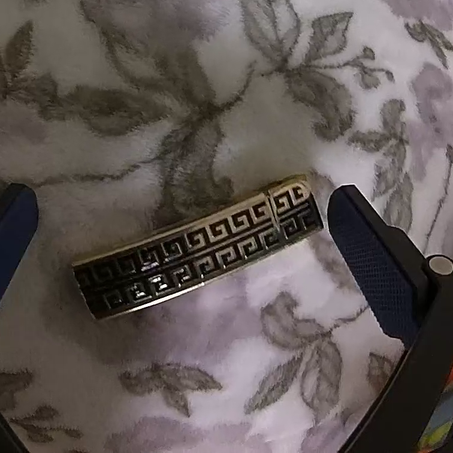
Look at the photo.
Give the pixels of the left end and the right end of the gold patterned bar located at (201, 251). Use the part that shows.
(81, 294) and (315, 196)

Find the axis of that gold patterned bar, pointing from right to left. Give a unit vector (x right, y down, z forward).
[-0.89, 0.40, -0.21]

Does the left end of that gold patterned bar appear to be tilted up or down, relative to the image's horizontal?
down

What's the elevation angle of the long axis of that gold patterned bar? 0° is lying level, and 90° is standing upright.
0°

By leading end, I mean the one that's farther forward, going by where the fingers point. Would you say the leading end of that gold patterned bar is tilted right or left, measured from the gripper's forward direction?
right

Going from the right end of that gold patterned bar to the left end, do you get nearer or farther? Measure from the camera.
nearer

